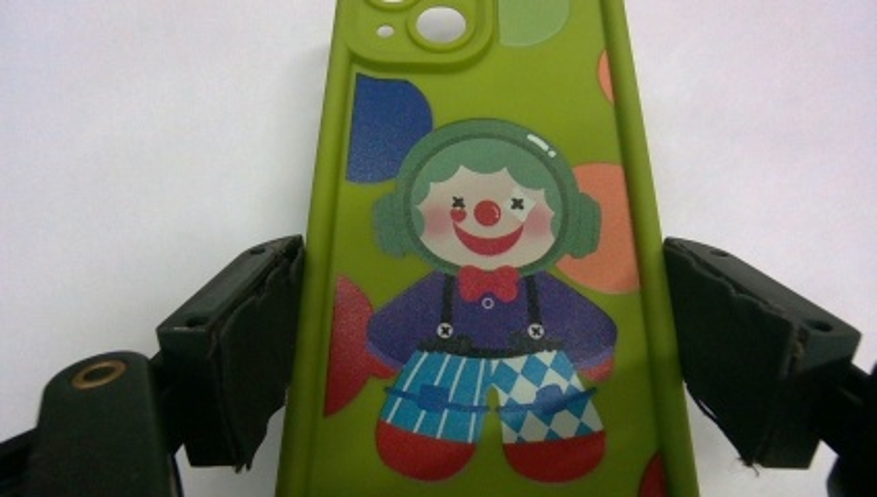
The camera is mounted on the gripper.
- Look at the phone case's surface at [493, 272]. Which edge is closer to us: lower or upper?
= lower
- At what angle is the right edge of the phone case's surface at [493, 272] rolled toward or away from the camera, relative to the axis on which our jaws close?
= 0 degrees
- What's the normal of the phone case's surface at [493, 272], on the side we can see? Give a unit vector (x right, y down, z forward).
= x=0.01, y=-0.33, z=-0.94
